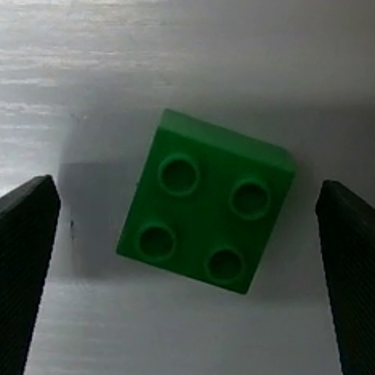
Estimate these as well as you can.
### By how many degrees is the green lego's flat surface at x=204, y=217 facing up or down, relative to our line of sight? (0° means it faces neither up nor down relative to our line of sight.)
21 deg down.

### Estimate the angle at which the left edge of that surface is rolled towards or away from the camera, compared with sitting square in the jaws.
1 deg towards the camera.

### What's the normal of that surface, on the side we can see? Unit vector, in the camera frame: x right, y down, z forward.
x=-0.02, y=0.32, z=-0.95

